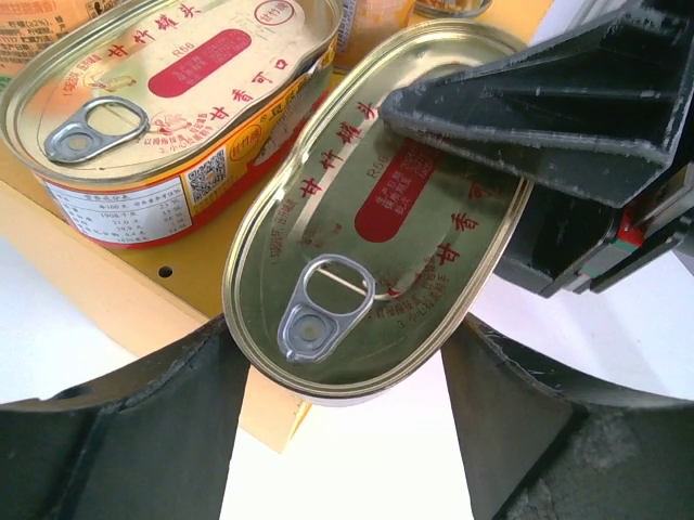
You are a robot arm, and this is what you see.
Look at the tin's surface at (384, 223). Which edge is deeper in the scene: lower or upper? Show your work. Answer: Normal (right, down, forward): (0.03, -0.36, -0.93)
Result: upper
